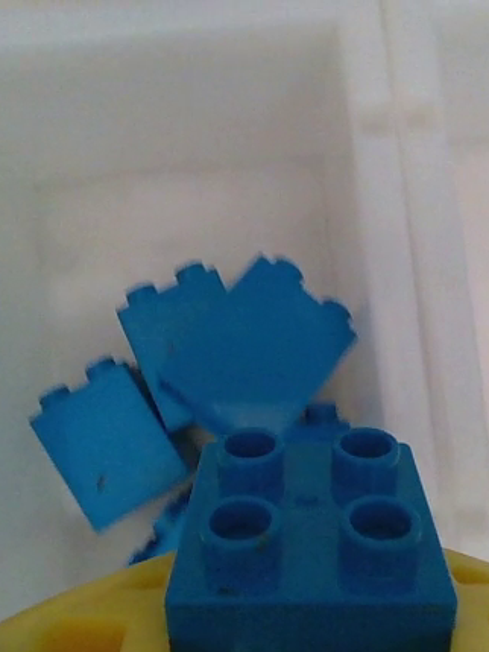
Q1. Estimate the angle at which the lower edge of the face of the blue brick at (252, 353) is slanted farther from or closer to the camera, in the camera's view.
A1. closer by 8 degrees

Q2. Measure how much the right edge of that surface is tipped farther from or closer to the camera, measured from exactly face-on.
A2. closer by 7 degrees

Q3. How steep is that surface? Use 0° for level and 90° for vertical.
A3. 5 degrees

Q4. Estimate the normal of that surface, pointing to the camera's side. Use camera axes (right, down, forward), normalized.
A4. x=-0.13, y=-0.18, z=-0.97

